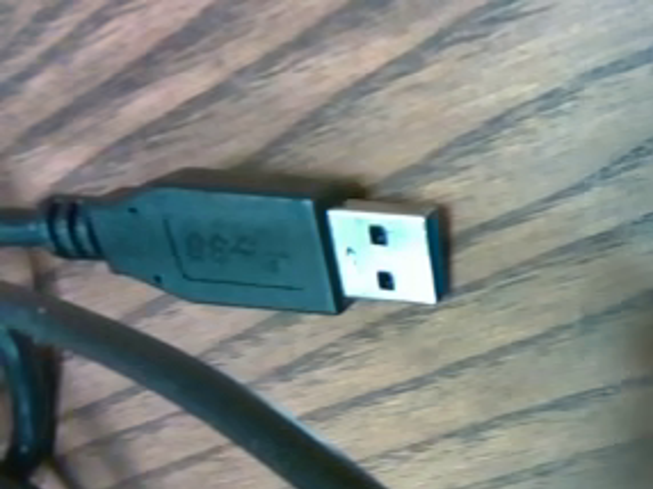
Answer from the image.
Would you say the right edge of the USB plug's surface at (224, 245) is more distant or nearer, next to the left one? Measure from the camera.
Nearer
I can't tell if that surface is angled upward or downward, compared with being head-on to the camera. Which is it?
Downward
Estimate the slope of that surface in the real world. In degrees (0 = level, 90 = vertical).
4 degrees
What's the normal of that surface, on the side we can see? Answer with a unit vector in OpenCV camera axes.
(-0.62, 0.24, -0.75)
